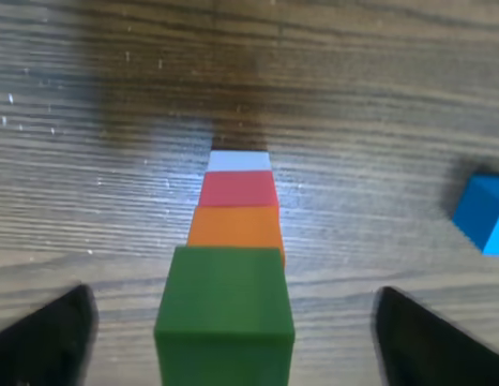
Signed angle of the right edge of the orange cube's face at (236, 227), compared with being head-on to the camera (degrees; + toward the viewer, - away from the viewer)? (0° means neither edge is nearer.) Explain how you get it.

Normal (right, down, forward): x=0.03, y=-0.87, z=-0.49
Result: -1

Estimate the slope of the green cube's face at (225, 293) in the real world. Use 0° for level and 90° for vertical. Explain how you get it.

Normal (right, down, forward): x=0.01, y=-0.89, z=-0.46
Up: x=0.03, y=0.45, z=-0.89
Result: 90°

